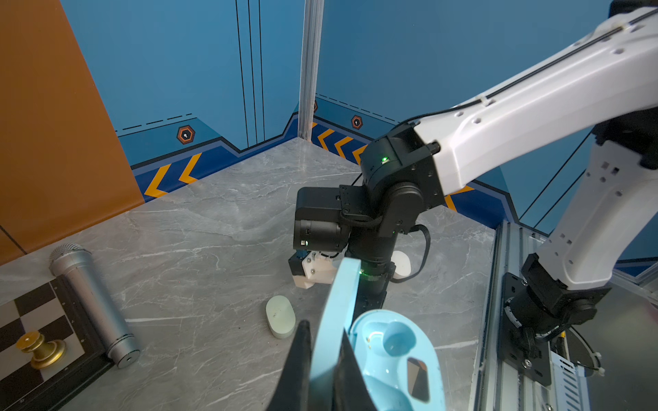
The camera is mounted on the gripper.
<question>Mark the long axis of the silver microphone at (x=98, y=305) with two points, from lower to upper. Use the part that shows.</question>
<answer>(x=132, y=364) and (x=63, y=244)</answer>
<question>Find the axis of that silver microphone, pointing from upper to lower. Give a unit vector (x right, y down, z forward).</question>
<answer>(0.79, 0.52, -0.34)</answer>
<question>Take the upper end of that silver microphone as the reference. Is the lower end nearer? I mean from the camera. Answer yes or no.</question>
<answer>yes</answer>
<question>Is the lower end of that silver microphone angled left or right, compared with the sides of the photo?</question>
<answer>right</answer>
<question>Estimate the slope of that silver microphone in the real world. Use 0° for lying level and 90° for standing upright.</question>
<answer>4 degrees</answer>
